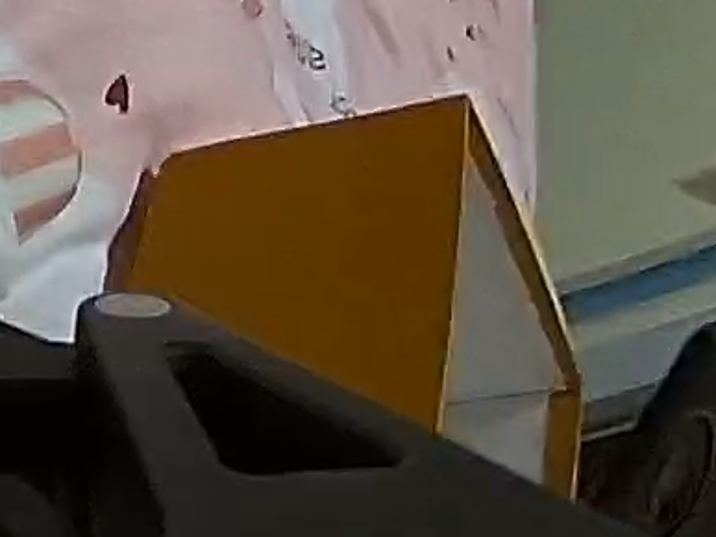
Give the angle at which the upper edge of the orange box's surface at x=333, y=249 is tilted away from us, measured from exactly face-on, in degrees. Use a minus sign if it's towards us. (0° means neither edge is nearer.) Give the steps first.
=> Normal (right, down, forward): [-0.29, -0.51, -0.81]
Result: 33
